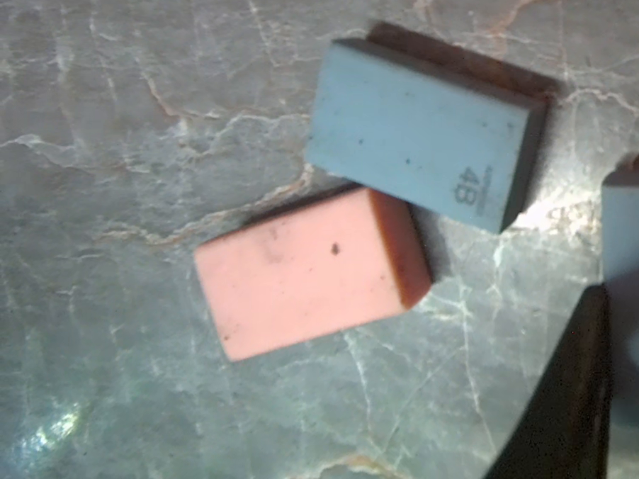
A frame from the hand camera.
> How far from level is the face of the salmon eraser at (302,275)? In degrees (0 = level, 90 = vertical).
1°
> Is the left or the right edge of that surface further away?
left
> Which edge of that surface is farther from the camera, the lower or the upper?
lower
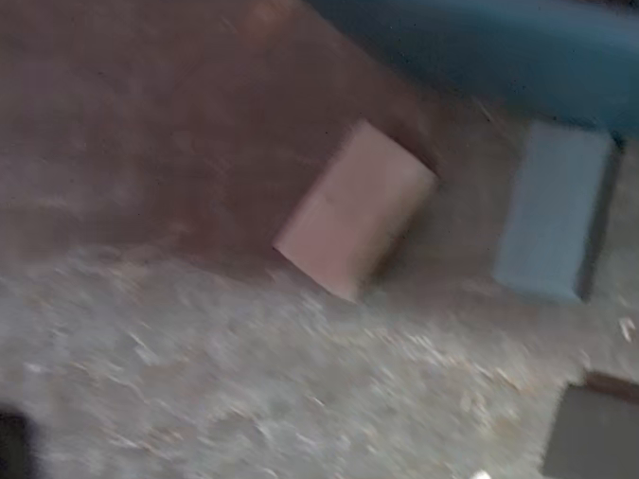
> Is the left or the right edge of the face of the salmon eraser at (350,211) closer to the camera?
right
